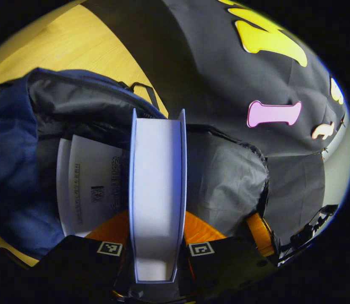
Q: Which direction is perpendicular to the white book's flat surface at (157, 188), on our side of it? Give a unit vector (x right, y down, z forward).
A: (0.16, -0.18, -0.97)
